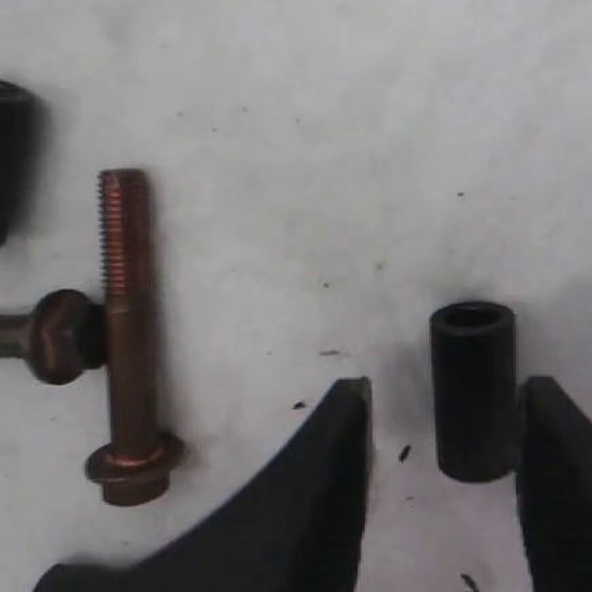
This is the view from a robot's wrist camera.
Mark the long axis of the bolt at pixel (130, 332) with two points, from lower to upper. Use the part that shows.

(137, 505) and (123, 169)

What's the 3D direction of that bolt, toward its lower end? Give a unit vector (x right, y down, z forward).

(0.01, 0.97, 0.25)

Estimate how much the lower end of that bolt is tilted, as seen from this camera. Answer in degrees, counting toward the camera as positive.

-17

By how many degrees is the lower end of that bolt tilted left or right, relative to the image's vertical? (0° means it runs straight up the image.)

right by 2°

